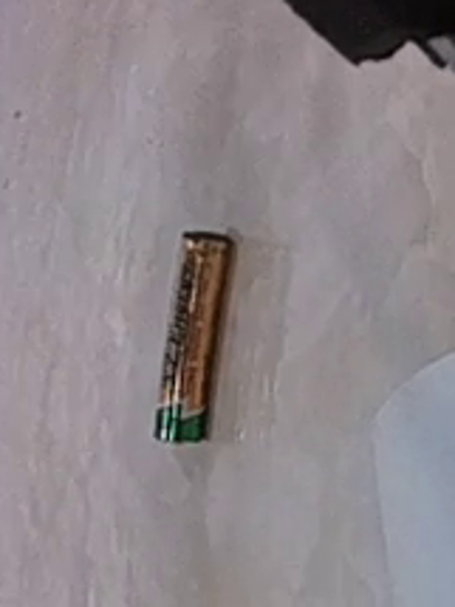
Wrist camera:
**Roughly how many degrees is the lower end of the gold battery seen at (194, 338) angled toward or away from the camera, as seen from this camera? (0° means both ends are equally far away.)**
Away from the camera by 2°

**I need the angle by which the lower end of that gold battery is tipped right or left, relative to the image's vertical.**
Left by 9°

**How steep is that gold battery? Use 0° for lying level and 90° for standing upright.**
1°

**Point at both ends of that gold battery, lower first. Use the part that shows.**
(180, 443) and (212, 234)

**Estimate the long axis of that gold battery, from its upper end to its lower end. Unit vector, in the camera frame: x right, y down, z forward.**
[-0.15, 0.99, 0.00]

